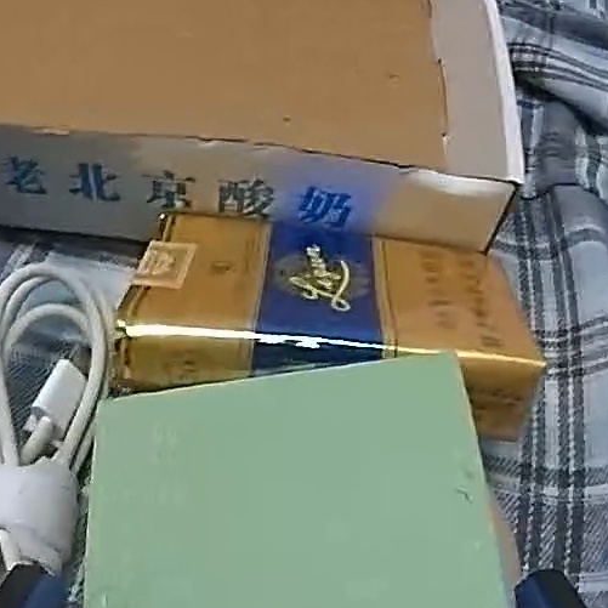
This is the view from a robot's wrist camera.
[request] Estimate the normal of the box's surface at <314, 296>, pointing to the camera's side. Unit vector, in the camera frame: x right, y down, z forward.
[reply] [0.08, -0.85, -0.51]
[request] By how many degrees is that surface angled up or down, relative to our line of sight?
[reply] up by 60 degrees
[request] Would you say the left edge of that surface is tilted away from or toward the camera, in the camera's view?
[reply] toward the camera
